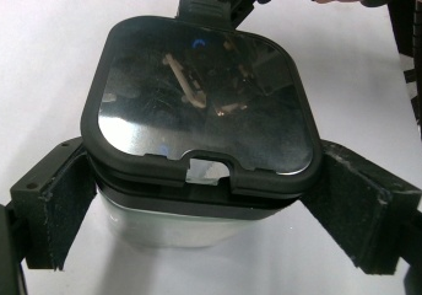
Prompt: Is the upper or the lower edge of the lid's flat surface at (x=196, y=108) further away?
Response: upper

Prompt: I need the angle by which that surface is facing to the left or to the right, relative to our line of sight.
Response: 15 deg right

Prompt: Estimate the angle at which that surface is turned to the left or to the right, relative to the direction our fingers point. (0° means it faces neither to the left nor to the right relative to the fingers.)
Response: 10 deg right

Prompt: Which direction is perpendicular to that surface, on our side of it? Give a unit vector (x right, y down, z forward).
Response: x=0.26, y=-0.46, z=-0.85

